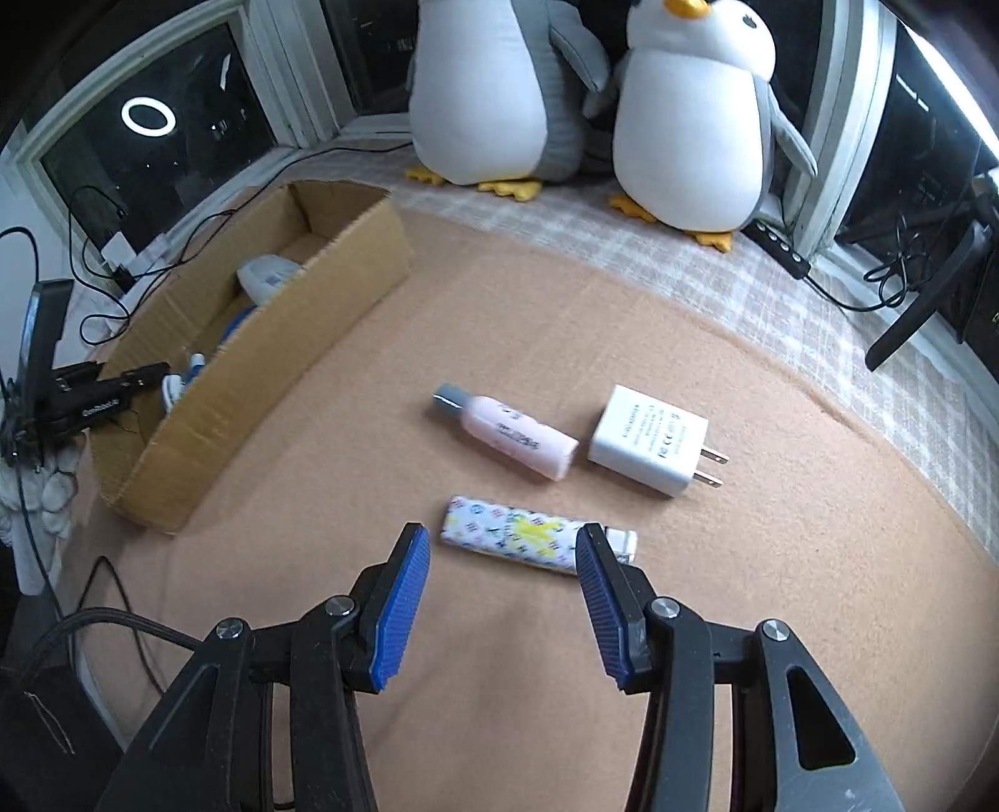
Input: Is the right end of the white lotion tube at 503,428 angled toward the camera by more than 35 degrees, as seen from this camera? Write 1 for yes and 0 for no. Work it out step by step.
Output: Ends: right 571,466; left 436,390
Axis, left to right (right, down, forward): x=0.80, y=0.43, z=-0.42
Result: 0
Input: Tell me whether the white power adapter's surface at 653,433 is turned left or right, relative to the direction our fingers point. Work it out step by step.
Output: Normal (right, down, forward): x=-0.14, y=-0.50, z=-0.85
Fingers: x=0.00, y=-0.19, z=0.98
Result: Left.
